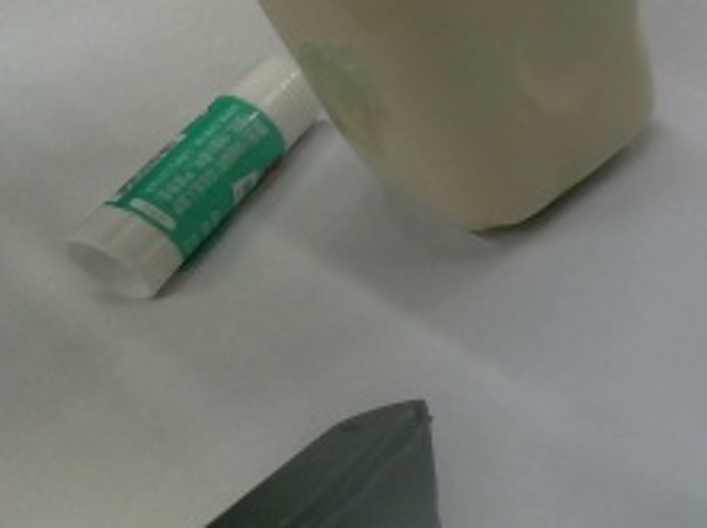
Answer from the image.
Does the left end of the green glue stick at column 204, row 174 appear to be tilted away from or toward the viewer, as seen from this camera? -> Toward.
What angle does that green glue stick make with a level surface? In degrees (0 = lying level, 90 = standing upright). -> 0 deg.
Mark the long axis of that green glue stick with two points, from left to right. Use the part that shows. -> column 97, row 278 and column 304, row 77
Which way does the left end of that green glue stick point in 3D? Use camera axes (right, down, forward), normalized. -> x=-0.50, y=0.71, z=-0.50
